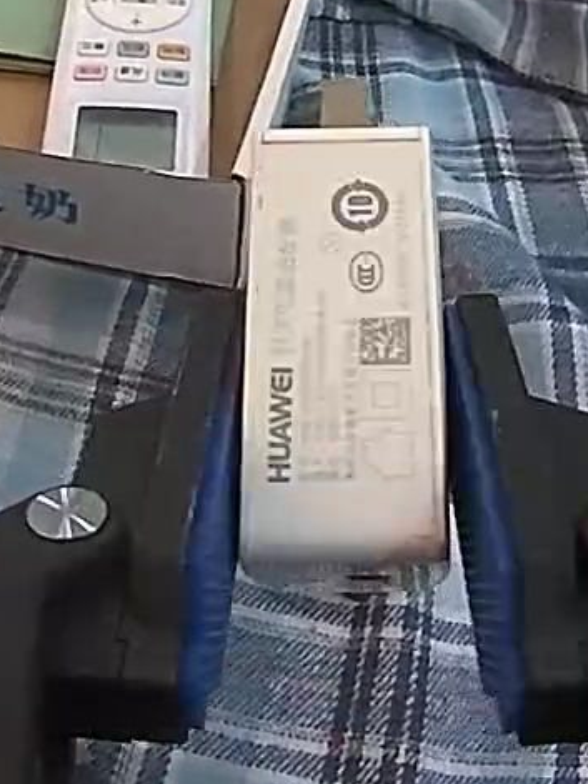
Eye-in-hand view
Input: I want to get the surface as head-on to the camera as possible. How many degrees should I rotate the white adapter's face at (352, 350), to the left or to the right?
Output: Turn it right by 1 deg
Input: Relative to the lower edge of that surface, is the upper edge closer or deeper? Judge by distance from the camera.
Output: Deeper
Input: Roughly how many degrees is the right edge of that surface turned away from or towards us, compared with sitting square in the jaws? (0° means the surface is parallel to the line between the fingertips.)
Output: Towards by 2 deg
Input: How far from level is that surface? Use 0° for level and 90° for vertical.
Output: 19 deg
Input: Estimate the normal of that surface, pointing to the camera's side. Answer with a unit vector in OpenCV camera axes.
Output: x=-0.07, y=-0.28, z=-0.96
